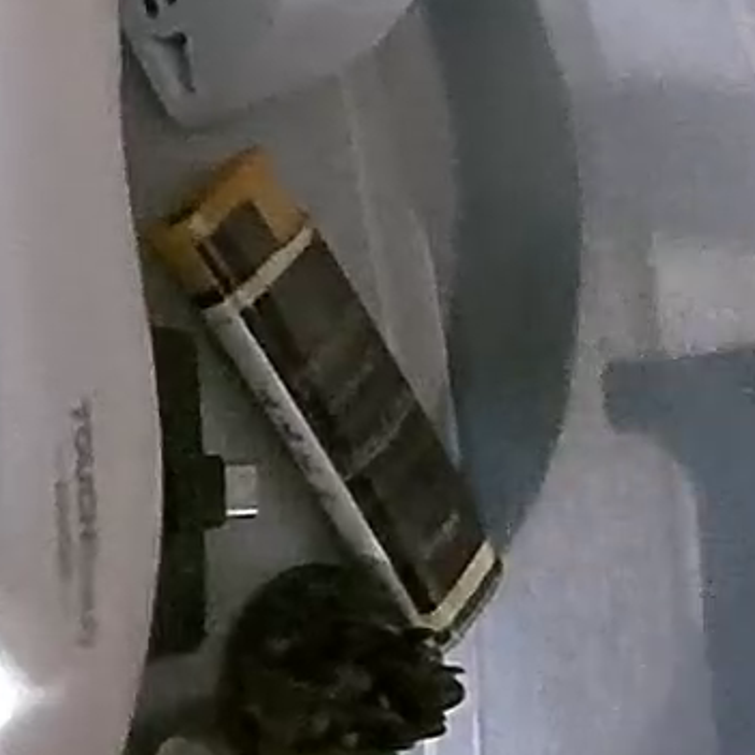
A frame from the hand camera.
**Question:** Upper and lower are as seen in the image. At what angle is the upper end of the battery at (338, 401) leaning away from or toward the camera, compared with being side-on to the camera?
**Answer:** Toward the camera by 20 degrees.

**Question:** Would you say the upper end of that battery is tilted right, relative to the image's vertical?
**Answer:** No.

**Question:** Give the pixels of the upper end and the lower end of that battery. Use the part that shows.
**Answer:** (195, 184) and (468, 626)

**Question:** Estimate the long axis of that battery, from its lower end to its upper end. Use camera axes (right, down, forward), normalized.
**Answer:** [-0.52, -0.79, -0.33]

